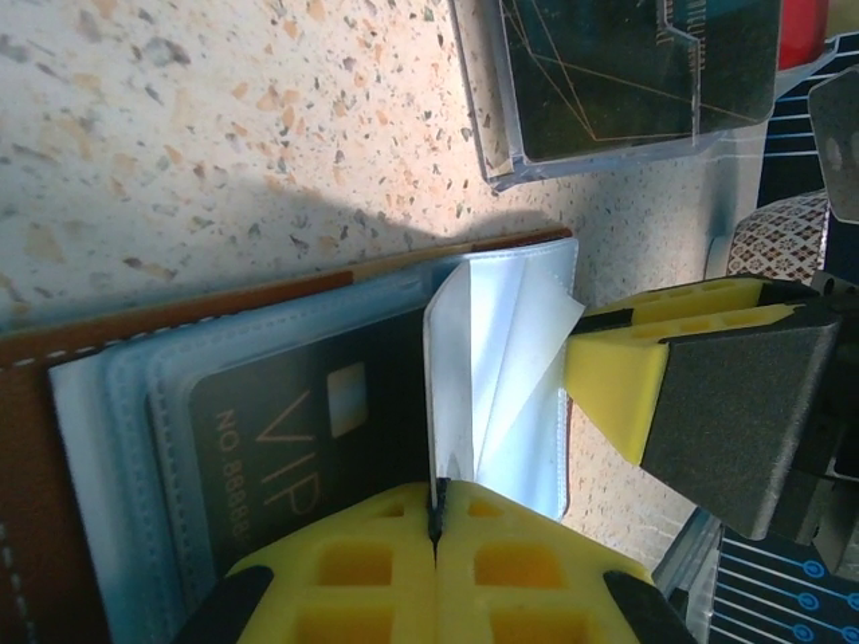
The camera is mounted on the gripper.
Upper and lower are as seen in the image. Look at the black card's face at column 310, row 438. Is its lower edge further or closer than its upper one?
Further.
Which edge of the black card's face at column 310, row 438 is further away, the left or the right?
Right.
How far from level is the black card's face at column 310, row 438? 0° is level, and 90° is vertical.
0 degrees.
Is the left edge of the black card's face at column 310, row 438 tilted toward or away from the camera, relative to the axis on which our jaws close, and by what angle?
52 degrees toward.
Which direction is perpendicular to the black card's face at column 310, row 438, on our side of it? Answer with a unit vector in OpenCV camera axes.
[0.78, 0.12, -0.62]
